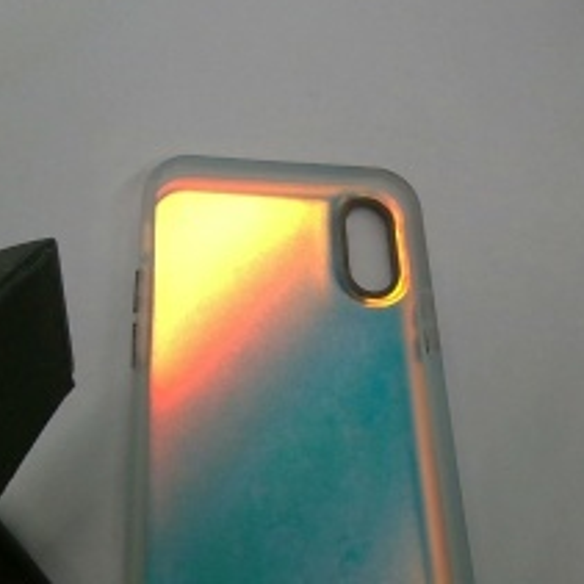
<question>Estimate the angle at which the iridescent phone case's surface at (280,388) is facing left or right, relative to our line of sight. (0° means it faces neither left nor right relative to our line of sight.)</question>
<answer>Right by 12 degrees.</answer>
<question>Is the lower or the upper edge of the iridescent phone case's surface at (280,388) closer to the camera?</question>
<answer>Lower.</answer>
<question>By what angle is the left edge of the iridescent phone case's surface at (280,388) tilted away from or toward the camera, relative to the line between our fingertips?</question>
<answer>Toward by 13 degrees.</answer>
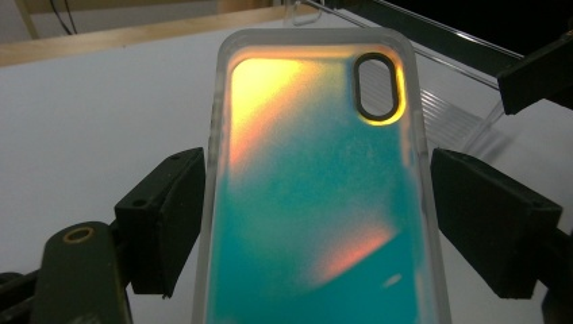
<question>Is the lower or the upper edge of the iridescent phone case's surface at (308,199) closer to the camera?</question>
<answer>Lower.</answer>
